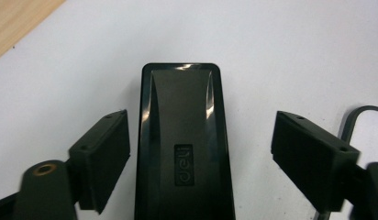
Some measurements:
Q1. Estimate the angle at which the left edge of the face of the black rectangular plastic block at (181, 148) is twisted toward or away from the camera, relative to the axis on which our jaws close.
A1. 2° toward the camera.

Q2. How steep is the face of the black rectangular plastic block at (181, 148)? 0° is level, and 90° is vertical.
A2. 0°.

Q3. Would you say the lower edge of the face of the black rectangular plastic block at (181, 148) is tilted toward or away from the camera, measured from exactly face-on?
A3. Toward the camera.

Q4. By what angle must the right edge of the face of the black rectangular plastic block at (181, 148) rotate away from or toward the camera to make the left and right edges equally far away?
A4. Turn it 2° toward the camera.

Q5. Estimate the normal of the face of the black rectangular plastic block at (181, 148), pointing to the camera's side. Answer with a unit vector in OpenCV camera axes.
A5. (0.07, -0.35, -0.94)

